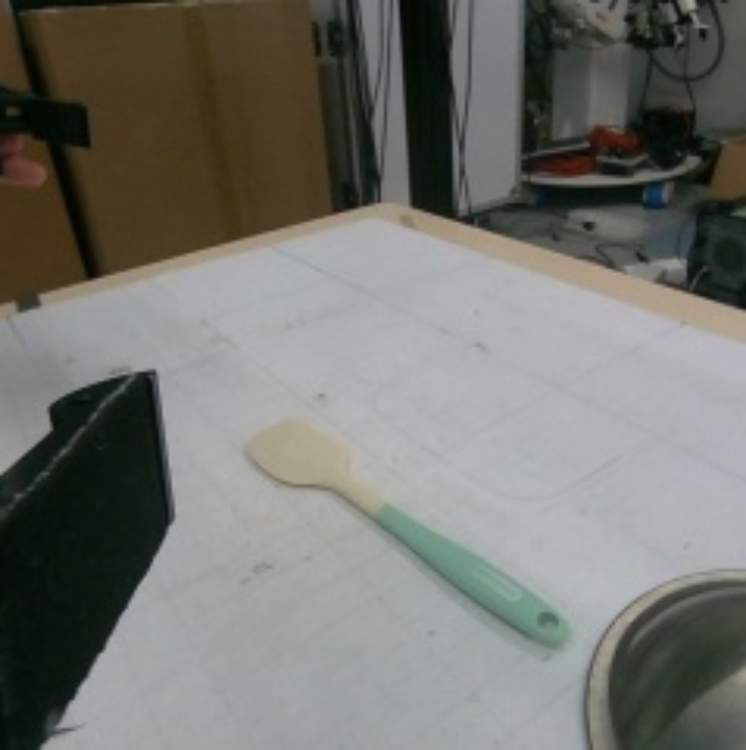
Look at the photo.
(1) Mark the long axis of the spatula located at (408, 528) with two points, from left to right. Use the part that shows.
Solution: (263, 424) and (563, 640)
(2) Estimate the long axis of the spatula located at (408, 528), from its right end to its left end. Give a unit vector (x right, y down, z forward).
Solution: (-0.62, -0.32, 0.71)
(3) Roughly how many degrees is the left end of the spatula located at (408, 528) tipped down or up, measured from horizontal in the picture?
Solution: 36° up.
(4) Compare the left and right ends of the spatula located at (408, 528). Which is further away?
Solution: The left end.
